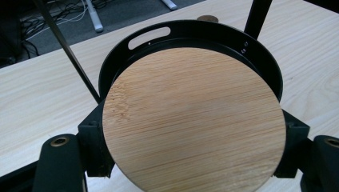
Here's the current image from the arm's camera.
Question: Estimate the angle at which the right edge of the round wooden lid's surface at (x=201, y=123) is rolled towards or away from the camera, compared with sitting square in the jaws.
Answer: away from the camera by 1 degree

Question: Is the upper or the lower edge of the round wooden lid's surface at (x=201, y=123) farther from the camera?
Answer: the upper edge

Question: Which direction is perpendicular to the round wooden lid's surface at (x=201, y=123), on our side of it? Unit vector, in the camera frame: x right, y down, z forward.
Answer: x=0.01, y=-0.48, z=-0.88

